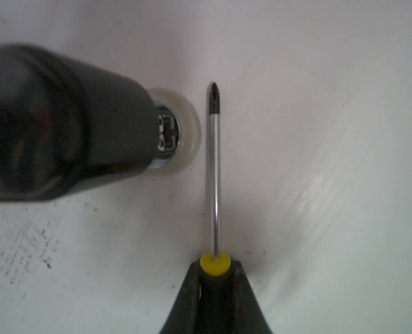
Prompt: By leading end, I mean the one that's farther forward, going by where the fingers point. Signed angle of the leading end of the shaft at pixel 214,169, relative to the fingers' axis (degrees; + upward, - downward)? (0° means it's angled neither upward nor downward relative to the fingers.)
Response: 73

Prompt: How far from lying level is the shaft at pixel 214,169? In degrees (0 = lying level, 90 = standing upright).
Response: 0 deg.

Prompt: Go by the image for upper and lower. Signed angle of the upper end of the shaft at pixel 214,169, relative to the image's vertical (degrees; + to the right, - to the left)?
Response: -1

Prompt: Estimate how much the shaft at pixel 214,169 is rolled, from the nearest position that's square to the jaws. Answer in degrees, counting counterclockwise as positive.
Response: 1

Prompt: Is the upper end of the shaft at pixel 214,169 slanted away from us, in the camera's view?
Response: No.

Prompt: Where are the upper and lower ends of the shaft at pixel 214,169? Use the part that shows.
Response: 213,82 and 216,259

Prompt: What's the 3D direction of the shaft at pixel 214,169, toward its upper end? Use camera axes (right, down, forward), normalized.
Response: [-0.02, -0.98, -0.18]

